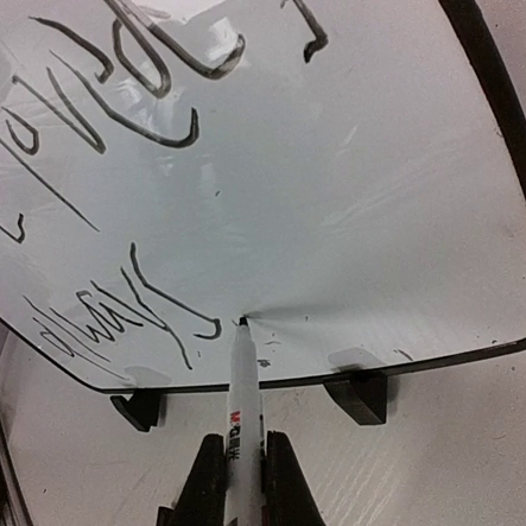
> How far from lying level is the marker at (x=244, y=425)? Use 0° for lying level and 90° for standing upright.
29 degrees.
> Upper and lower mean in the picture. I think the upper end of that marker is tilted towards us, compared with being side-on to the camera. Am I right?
No.
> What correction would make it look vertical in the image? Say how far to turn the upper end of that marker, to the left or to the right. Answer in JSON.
{"turn": "left", "degrees": 1}
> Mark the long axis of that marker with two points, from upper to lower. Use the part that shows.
(x=245, y=324) and (x=243, y=525)
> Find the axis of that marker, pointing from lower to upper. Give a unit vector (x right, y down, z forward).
x=-0.03, y=-0.37, z=0.93
